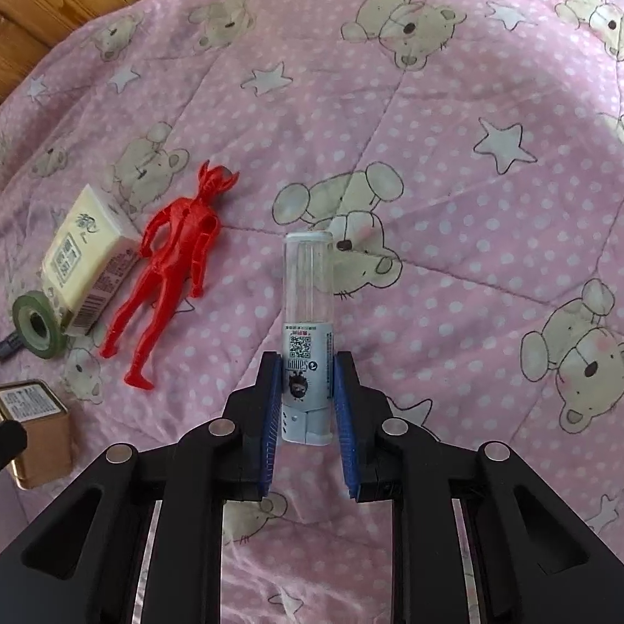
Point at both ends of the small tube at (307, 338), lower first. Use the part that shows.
(309, 445) and (306, 231)
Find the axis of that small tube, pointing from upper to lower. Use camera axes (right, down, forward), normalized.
x=0.02, y=0.99, z=-0.15
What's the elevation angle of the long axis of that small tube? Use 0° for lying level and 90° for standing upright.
6°
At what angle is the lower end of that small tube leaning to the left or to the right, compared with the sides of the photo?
To the right by 1°
